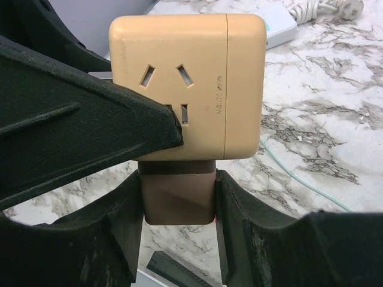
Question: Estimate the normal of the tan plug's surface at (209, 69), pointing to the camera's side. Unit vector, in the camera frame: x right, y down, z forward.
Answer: (0.00, 0.27, -0.96)

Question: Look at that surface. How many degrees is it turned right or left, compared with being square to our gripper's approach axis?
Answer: right by 1 degree

